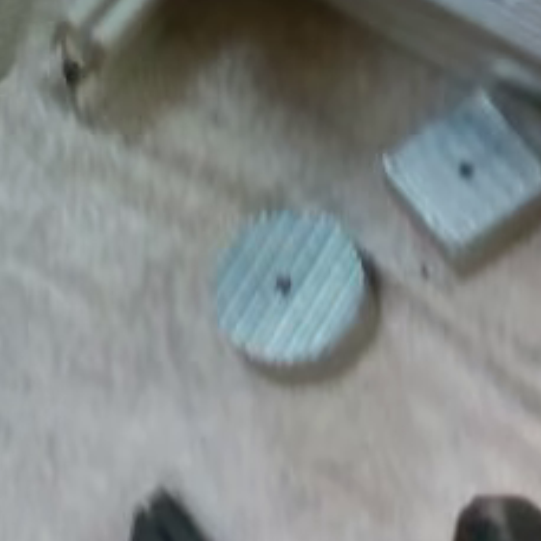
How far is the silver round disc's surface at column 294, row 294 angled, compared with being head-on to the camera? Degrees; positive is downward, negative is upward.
-20
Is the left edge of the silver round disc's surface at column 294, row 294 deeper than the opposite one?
Yes
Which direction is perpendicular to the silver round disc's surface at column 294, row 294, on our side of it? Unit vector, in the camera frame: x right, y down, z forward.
(-0.25, -0.34, -0.90)
